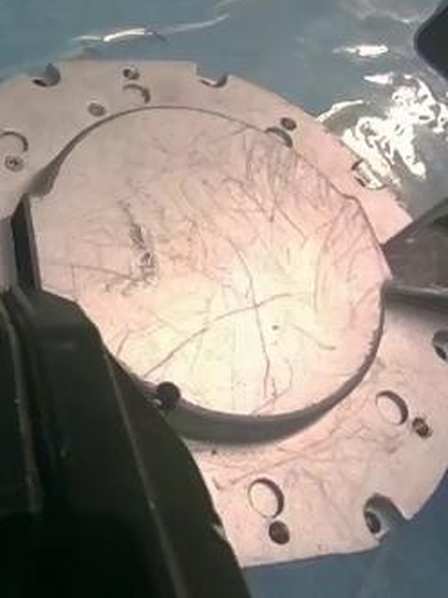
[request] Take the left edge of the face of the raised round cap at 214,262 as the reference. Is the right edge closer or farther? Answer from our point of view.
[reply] Farther
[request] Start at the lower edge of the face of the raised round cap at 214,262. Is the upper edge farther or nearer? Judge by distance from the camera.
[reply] Farther
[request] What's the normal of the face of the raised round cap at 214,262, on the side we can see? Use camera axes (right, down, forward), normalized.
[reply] x=0.49, y=-0.46, z=-0.74
